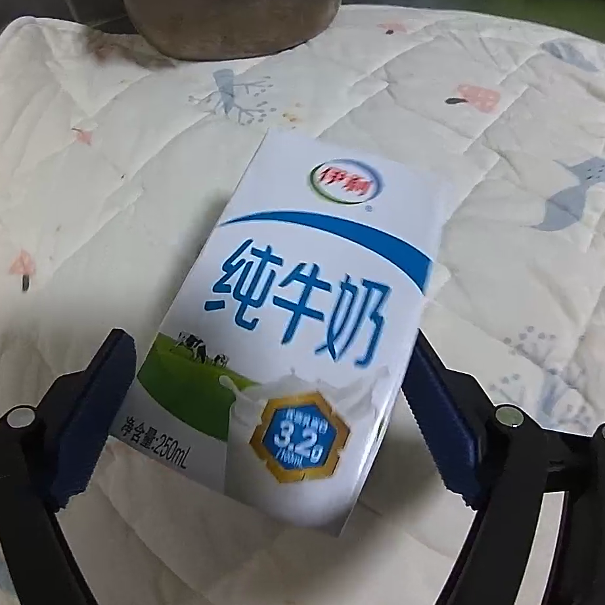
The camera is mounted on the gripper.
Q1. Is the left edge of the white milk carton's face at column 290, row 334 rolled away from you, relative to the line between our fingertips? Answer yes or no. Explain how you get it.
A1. Normal (right, down, forward): x=-0.05, y=-0.40, z=-0.92
Line between the fingertips: x=0.99, y=0.00, z=0.10
Result: yes

